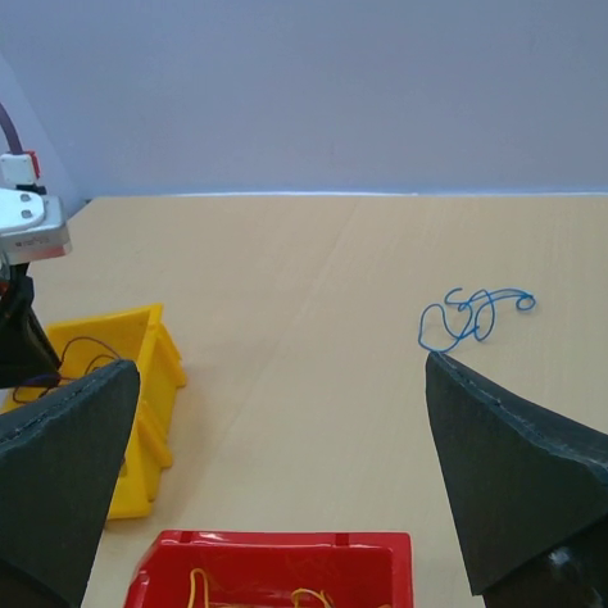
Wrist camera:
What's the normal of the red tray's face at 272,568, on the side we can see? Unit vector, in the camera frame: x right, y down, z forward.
(-0.15, 0.53, -0.83)
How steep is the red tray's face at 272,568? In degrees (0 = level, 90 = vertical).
81 degrees.
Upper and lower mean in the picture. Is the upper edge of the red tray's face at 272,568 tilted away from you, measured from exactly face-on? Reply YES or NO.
NO
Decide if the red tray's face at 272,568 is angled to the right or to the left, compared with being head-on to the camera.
To the left.
